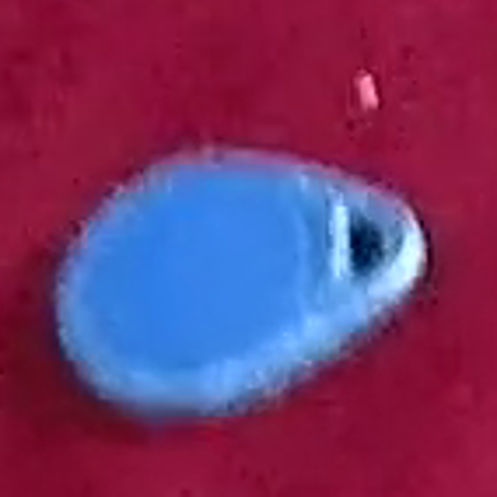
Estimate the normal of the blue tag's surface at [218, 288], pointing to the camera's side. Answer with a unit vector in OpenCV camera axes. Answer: [-0.25, -0.58, -0.78]
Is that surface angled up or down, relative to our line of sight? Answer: up
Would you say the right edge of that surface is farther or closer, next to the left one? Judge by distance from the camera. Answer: closer
